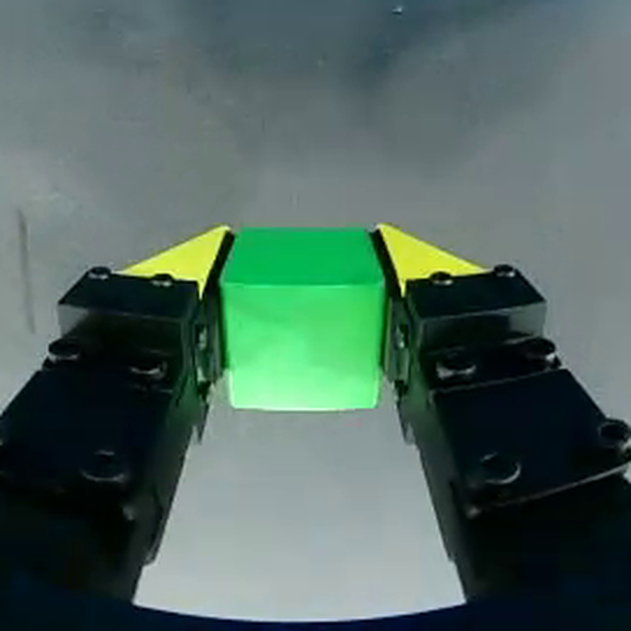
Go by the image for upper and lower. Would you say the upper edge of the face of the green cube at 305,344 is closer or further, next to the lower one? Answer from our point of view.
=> Closer.
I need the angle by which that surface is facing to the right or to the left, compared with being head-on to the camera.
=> 0°.
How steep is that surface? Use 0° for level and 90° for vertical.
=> 3°.
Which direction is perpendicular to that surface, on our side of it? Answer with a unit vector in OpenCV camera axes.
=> (0.03, 0.49, -0.87)
